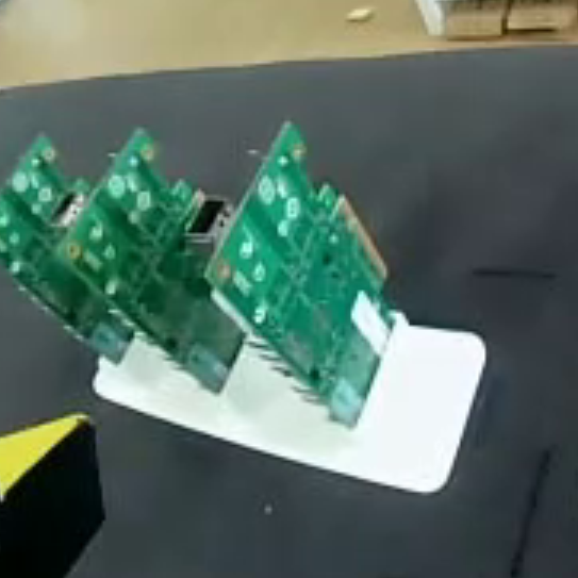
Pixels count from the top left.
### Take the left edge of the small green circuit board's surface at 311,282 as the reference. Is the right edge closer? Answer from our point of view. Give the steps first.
Normal (right, down, forward): x=0.81, y=0.11, z=-0.57
Result: No

